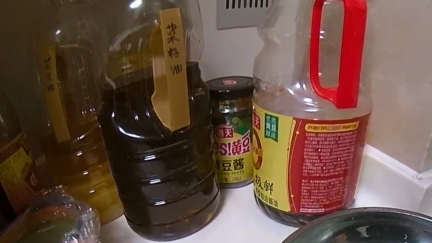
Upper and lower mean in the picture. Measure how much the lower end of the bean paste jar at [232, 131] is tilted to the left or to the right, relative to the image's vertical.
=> right by 3°
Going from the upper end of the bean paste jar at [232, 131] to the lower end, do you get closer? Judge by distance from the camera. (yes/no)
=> no
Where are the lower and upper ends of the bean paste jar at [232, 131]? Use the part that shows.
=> [236, 188] and [230, 76]
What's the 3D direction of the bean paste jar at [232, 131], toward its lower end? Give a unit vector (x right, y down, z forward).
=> x=0.10, y=0.95, z=0.29
